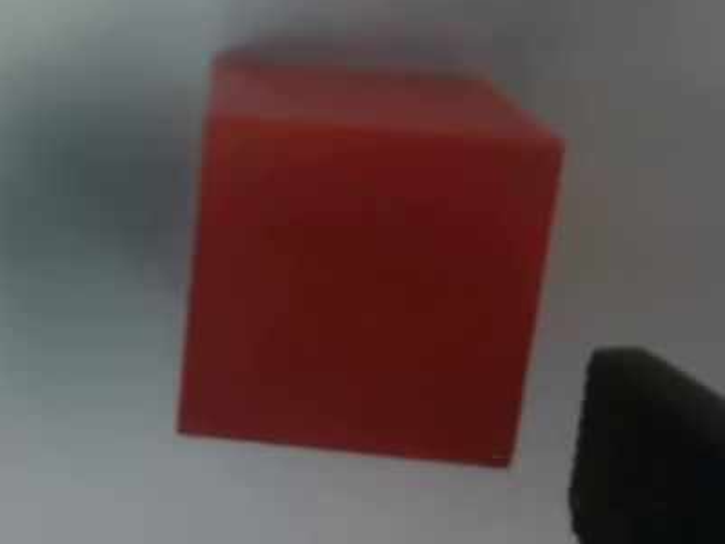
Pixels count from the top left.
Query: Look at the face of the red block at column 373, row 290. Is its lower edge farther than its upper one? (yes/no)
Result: yes
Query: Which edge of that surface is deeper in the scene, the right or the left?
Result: right
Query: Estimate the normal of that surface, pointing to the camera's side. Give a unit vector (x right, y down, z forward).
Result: (0.16, 0.33, -0.93)
